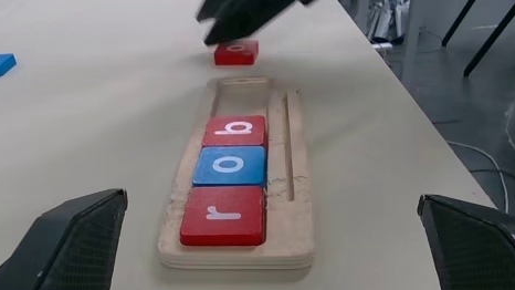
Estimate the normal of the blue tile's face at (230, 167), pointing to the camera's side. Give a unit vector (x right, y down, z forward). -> (-0.06, -0.86, -0.50)
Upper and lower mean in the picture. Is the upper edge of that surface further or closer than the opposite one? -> further
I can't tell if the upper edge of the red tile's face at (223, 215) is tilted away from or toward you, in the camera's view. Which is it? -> away
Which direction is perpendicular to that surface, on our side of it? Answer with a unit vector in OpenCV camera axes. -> (-0.05, -0.85, -0.53)
